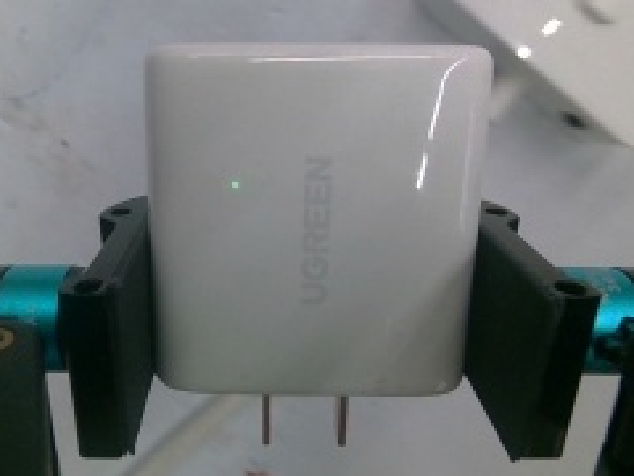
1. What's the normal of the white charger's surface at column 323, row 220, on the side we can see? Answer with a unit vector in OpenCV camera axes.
x=0.04, y=0.24, z=-0.97
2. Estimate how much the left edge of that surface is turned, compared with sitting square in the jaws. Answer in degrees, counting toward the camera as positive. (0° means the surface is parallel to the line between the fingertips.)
-4
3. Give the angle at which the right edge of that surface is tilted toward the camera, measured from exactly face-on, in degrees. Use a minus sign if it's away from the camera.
-3
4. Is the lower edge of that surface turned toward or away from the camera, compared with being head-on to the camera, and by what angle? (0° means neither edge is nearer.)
12° away
